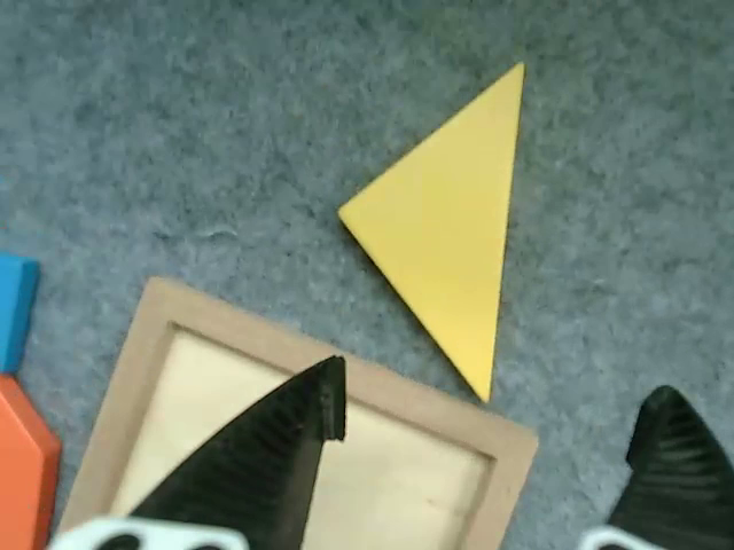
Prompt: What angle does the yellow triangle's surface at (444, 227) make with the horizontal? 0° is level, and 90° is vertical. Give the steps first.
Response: Normal (right, down, forward): [-0.05, 0.00, -1.00]
Up: [-0.09, -0.02, -1.00]
Result: 2 degrees.

